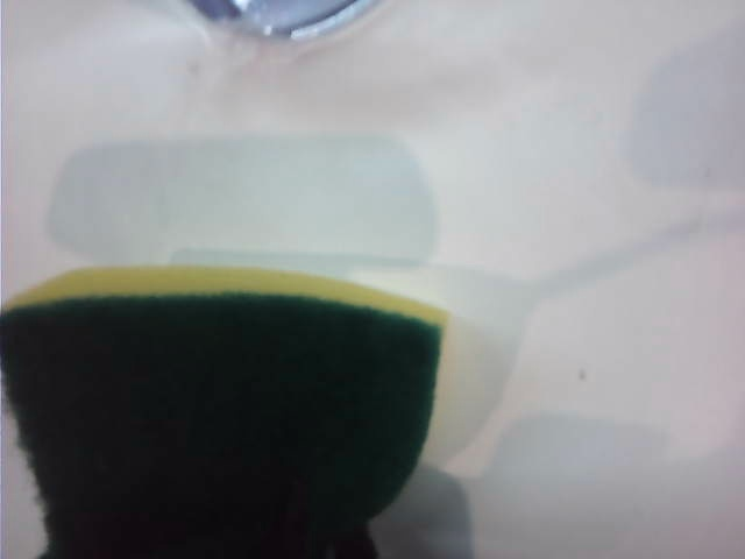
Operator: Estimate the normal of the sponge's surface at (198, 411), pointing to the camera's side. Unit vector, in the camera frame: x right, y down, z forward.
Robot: (-0.30, -0.04, -0.95)
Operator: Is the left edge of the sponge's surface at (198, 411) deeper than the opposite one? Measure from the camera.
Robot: yes
